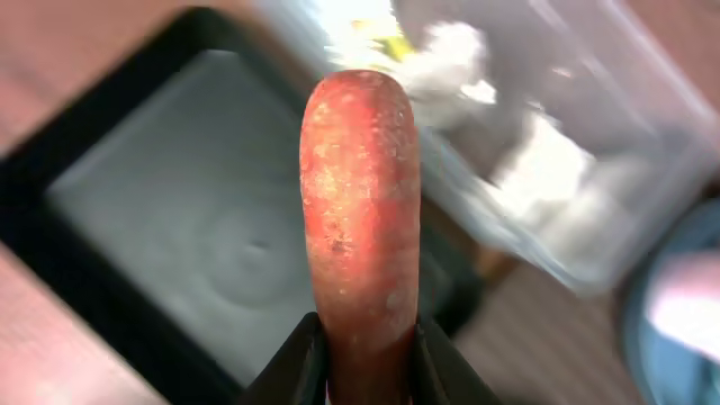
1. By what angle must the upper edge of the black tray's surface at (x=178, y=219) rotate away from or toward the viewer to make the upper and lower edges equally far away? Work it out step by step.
Normal (right, down, forward): x=0.13, y=-0.05, z=-0.99
Result: Turn it toward the viewer by 1°.
